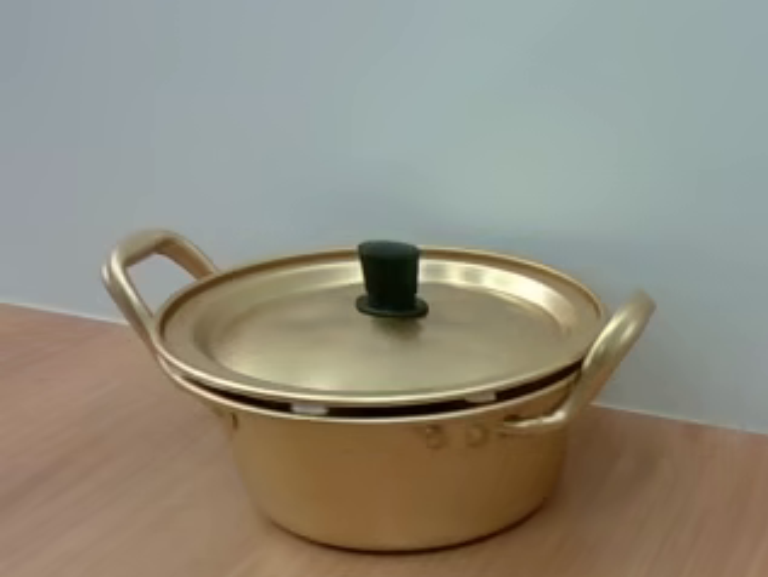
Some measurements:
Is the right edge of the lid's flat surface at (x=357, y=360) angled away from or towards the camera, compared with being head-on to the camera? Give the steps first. Normal (right, down, forward): [-0.08, -0.95, -0.30]
Result: towards the camera
